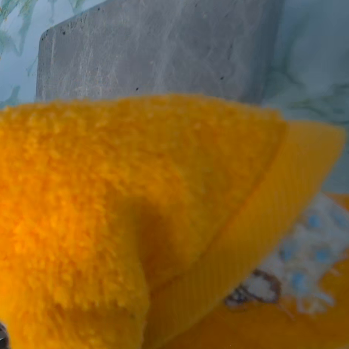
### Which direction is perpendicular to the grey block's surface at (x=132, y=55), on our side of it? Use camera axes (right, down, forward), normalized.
[-0.37, -0.11, -0.92]

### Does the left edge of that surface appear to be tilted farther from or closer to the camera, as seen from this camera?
farther

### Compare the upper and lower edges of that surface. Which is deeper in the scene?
upper

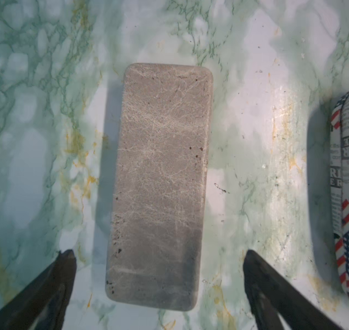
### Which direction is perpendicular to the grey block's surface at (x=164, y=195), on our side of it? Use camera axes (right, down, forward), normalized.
[0.01, -0.01, -1.00]

